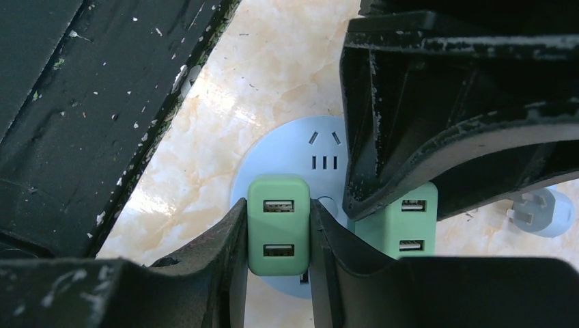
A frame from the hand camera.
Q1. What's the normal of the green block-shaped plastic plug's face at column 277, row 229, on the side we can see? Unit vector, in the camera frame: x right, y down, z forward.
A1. x=0.09, y=-0.01, z=-1.00

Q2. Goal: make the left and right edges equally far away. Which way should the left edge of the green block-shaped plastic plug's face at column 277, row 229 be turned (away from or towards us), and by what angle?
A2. Turn it away from us by 3 degrees

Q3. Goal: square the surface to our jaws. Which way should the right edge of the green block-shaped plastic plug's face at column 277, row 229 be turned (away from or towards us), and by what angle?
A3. Turn it towards us by 4 degrees

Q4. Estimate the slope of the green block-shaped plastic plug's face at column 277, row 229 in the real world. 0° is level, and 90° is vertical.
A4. 11 degrees

